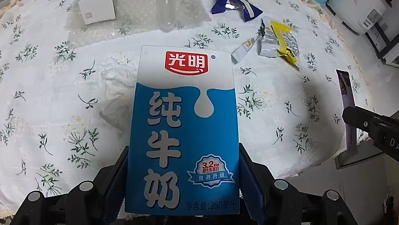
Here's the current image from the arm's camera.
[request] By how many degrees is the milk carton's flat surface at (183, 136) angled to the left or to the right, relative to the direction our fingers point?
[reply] Right by 5°
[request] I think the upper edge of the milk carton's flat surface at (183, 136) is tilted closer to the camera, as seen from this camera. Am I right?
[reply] Nope
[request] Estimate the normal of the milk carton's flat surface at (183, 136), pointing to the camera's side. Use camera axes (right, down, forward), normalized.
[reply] [0.16, -0.33, -0.93]
